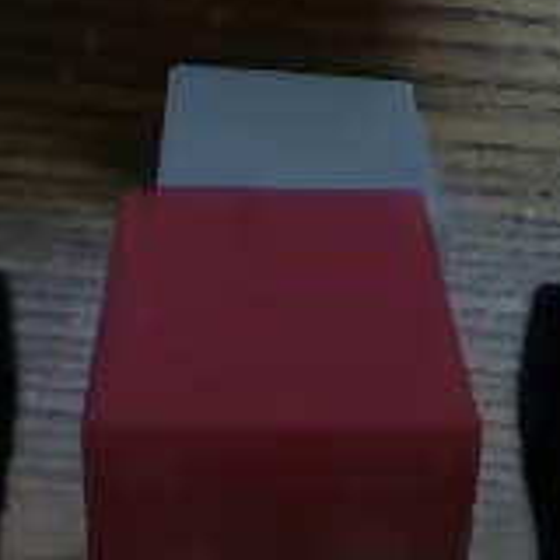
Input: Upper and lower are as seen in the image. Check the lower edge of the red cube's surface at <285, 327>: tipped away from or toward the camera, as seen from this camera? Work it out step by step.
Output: Normal (right, down, forward): [0.03, -0.78, -0.62]
Result: toward the camera
